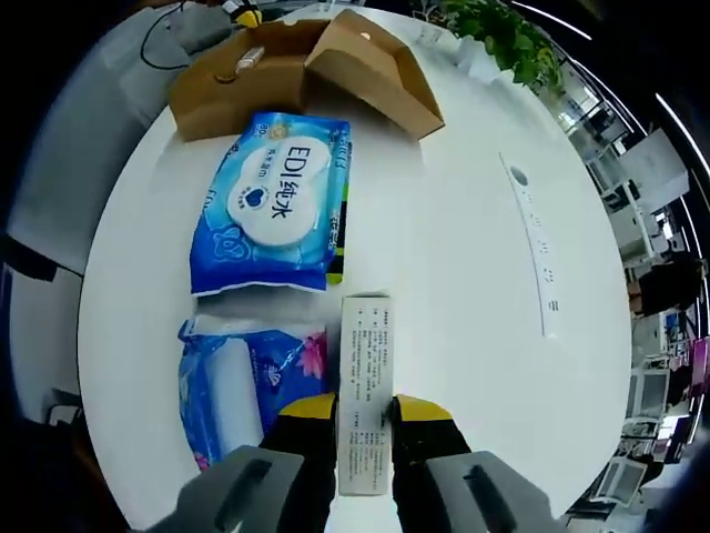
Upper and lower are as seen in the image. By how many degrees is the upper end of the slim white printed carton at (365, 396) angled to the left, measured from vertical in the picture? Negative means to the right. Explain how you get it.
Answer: Ends: upper (370, 293); lower (360, 496)
Result: -3
